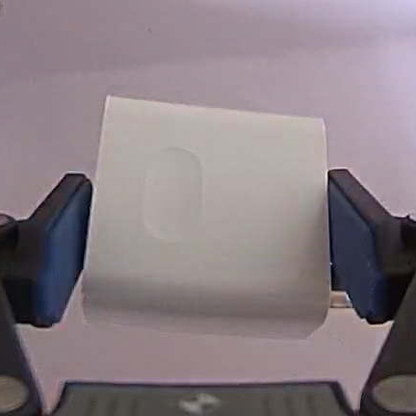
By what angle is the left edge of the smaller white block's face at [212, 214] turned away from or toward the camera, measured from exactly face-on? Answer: toward the camera by 4°
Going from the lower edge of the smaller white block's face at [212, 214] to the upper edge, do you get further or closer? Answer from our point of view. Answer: further
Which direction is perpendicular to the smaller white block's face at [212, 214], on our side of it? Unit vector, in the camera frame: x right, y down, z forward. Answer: (0.05, -0.34, -0.94)
